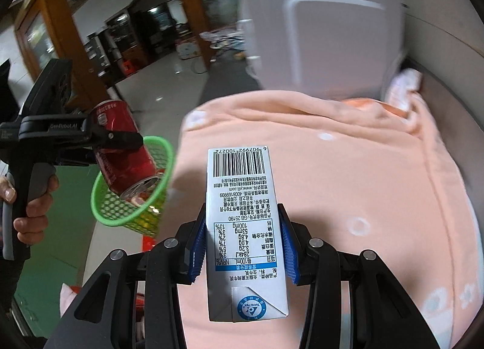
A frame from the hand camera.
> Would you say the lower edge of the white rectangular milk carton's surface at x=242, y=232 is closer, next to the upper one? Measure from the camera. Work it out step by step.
Normal (right, down, forward): [-0.03, -0.49, -0.87]
Result: yes
